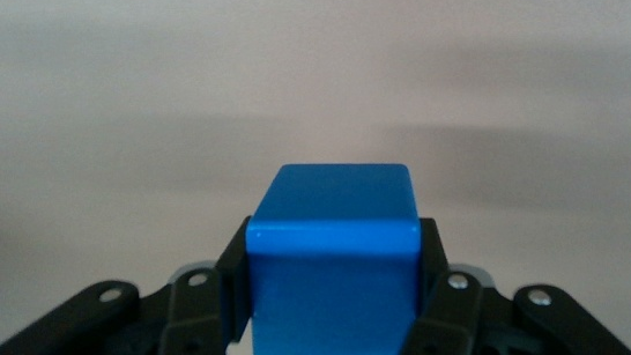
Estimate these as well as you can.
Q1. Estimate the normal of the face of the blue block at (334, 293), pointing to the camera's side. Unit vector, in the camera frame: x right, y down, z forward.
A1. x=-0.11, y=0.32, z=-0.94

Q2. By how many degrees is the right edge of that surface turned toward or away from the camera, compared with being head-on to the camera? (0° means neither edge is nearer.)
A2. Toward the camera by 4°.

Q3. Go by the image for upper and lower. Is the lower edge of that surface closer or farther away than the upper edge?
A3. Farther away.

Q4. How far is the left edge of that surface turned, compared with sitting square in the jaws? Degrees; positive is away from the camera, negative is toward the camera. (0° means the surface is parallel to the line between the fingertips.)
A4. 0

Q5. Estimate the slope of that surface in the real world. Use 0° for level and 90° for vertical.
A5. 5°.

